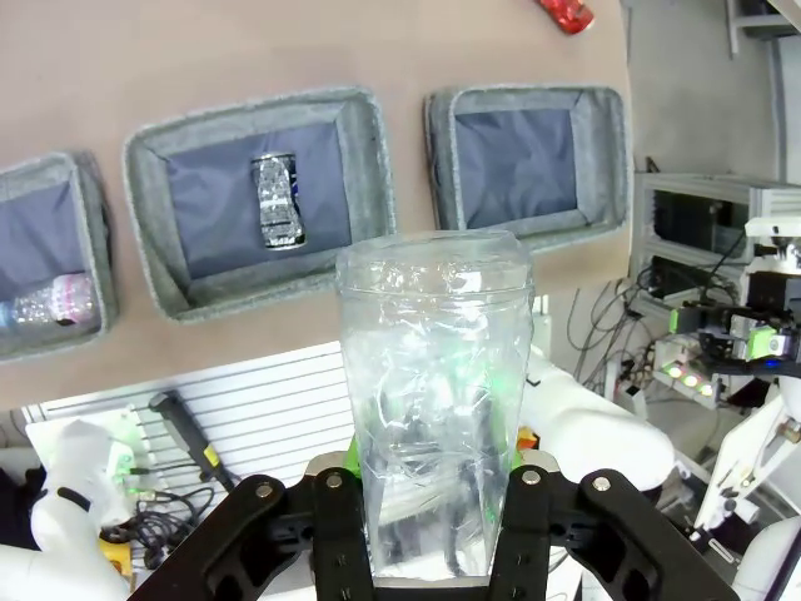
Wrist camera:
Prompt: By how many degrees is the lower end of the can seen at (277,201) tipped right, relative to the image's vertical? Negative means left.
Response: 8

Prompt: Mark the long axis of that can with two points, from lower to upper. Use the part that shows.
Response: (284,249) and (270,152)

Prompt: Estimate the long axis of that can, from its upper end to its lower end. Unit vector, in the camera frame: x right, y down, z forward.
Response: x=0.09, y=0.93, z=0.35

